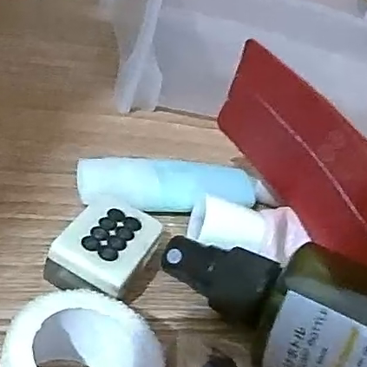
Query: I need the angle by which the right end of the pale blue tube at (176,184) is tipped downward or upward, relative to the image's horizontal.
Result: 2 degrees down
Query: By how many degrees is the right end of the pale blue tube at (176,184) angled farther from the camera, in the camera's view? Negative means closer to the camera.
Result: 29
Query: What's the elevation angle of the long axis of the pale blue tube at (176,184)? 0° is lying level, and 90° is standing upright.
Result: 1 degree
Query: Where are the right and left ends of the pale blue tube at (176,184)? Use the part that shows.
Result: (277,188) and (76,180)
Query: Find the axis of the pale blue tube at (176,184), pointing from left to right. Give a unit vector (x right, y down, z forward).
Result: x=0.88, y=0.03, z=0.48
